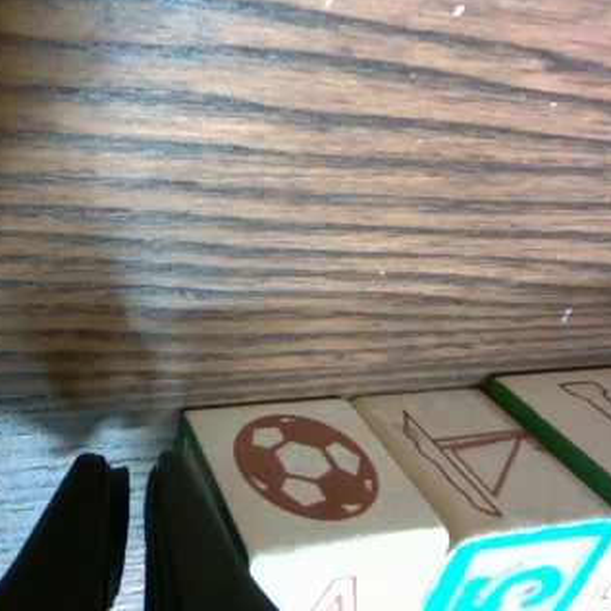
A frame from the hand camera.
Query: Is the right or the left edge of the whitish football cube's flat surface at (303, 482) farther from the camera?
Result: right
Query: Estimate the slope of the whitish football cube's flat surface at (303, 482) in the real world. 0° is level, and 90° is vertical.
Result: 87°
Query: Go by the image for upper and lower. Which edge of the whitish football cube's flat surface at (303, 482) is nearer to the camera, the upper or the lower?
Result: lower
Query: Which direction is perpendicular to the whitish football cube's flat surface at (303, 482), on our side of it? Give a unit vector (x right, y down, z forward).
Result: x=0.18, y=-0.88, z=-0.44
